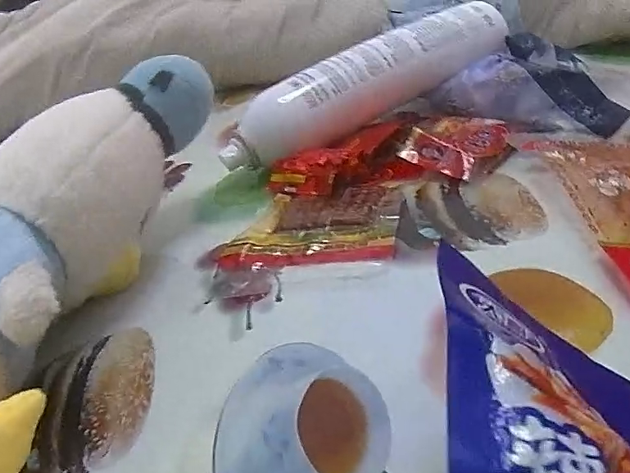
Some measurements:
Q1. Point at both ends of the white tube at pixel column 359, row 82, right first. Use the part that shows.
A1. column 504, row 19 and column 223, row 164

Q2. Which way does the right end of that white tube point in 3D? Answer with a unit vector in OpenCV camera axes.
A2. x=0.78, y=-0.56, z=0.29

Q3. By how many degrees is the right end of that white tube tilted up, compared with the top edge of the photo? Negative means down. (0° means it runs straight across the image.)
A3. 27

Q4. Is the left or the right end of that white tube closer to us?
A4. Left.

